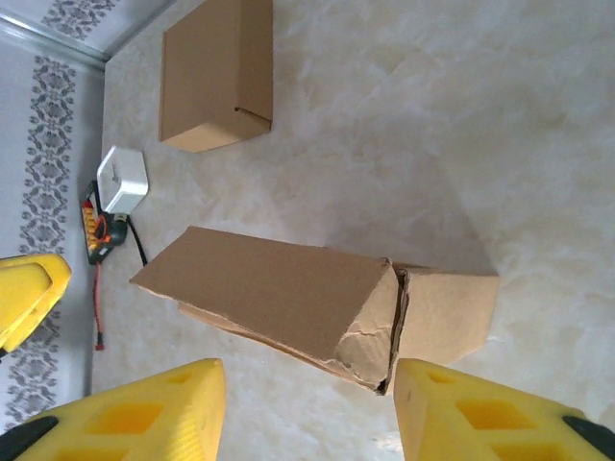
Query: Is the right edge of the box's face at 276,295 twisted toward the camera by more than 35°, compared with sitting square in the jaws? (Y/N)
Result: N
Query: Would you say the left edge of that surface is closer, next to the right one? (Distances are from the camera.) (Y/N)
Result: N
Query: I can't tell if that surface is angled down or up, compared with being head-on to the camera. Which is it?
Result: up
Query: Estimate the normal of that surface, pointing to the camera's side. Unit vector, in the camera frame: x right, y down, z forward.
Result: (-0.38, -0.75, -0.54)
